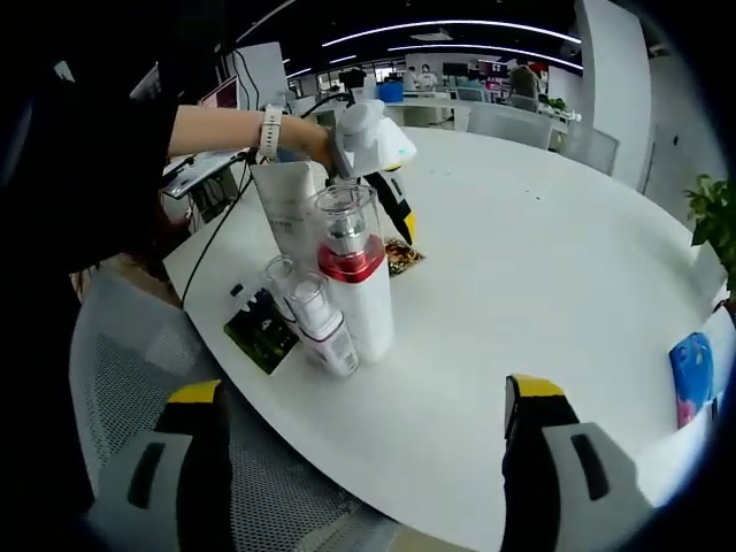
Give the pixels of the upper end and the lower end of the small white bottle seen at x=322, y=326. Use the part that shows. x=298, y=276 and x=347, y=375
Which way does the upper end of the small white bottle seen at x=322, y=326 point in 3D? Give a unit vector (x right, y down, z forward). x=-0.19, y=-0.78, z=-0.60
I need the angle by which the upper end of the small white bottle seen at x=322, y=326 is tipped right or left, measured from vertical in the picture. 26° left
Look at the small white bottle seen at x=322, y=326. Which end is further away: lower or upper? lower
